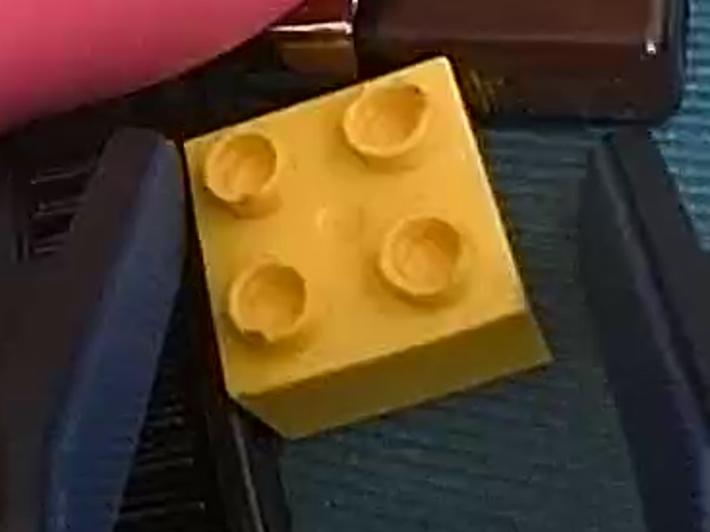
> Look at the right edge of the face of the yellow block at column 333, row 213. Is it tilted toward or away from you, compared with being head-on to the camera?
Toward
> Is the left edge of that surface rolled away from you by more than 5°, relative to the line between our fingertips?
Yes
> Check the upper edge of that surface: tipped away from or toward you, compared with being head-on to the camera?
Away
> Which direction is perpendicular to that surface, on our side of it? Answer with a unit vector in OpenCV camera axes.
x=-0.24, y=-0.28, z=-0.93
